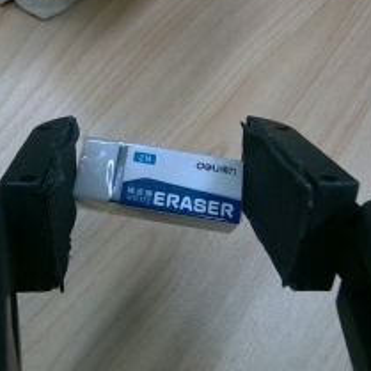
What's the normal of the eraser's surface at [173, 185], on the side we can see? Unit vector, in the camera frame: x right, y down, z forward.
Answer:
(0.18, -0.29, -0.94)
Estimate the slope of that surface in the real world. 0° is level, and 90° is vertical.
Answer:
5 deg
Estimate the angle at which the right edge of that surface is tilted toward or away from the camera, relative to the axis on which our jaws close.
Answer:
3 deg away
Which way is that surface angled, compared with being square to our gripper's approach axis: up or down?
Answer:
up
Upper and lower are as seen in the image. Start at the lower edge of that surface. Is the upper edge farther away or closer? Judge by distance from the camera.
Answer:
farther away
